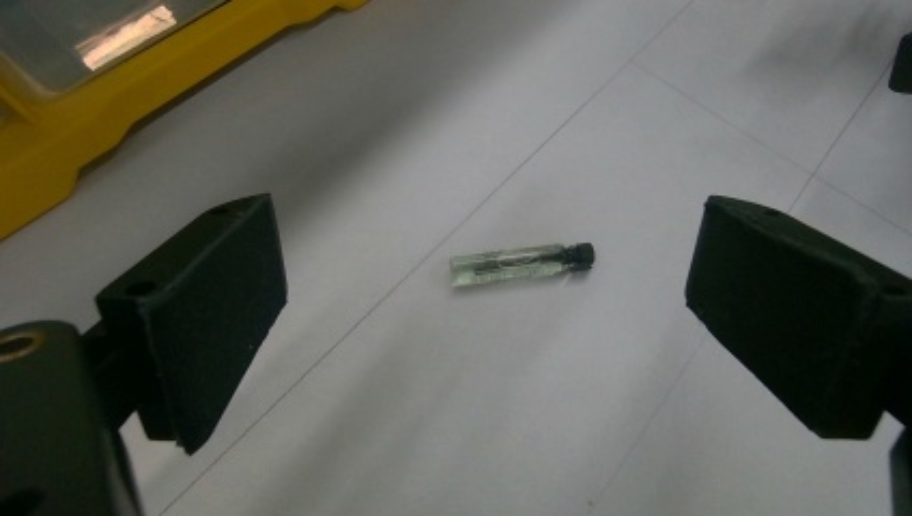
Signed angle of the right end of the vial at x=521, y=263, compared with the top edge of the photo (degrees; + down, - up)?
-6

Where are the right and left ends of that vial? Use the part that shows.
x=594, y=255 and x=451, y=271

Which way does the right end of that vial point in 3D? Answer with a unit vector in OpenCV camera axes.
(0.99, -0.11, 0.05)

